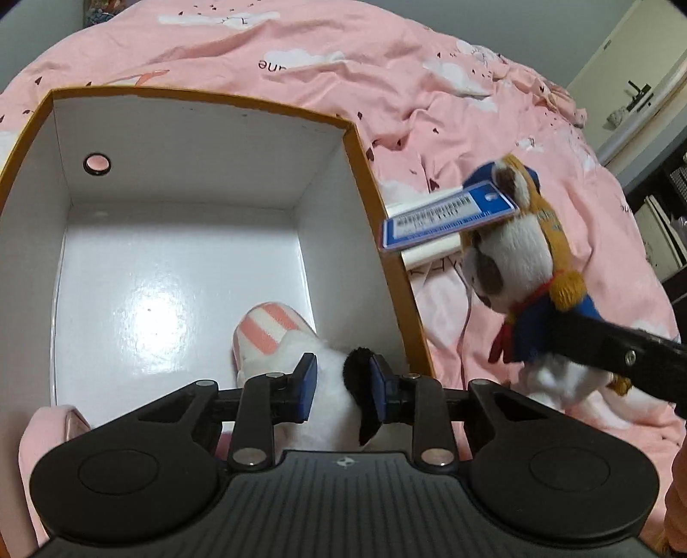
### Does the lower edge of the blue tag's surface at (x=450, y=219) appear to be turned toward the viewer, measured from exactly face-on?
Yes

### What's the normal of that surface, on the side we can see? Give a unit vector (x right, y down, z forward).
(-0.48, -0.63, -0.62)

